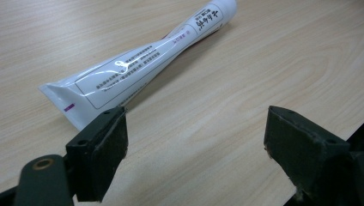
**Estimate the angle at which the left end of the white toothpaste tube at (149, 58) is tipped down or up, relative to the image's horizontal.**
33 degrees down.

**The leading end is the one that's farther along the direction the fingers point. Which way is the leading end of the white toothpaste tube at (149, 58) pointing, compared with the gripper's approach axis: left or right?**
Right.

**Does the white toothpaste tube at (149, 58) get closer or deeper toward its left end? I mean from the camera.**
Closer.

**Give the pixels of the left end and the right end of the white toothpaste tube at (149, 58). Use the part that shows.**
(62, 115) and (236, 2)

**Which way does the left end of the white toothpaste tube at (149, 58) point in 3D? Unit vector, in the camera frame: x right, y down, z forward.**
[-0.70, 0.59, -0.40]

